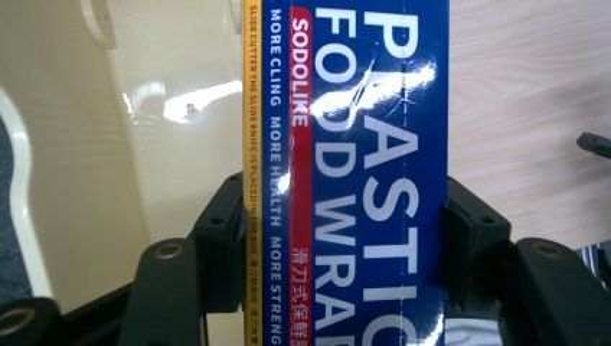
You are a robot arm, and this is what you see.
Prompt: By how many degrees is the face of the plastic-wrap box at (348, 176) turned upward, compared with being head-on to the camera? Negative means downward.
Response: -1

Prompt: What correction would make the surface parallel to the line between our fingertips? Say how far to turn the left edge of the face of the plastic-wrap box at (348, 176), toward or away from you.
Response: turn it 6 degrees away from me

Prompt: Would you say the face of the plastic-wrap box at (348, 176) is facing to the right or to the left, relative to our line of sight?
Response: right

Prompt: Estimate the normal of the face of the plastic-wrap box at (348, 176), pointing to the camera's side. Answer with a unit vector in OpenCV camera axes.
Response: (0.10, 0.01, -1.00)

